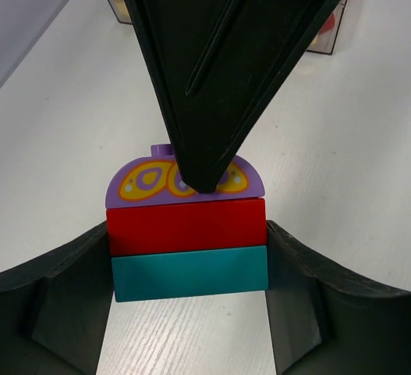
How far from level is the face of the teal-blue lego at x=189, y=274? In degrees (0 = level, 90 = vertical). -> 33°
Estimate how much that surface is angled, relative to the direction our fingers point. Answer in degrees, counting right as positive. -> 2
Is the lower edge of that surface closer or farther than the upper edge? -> Farther
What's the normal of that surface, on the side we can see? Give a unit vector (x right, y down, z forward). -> x=0.03, y=0.13, z=-0.99
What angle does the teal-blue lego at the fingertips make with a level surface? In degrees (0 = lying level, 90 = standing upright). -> 8°
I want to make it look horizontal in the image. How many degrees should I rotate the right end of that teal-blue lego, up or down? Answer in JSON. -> {"turn": "down", "degrees": 6}
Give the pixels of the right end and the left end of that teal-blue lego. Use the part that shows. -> x=269, y=267 and x=112, y=283
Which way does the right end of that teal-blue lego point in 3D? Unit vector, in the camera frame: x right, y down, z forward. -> x=0.99, y=-0.10, z=0.02
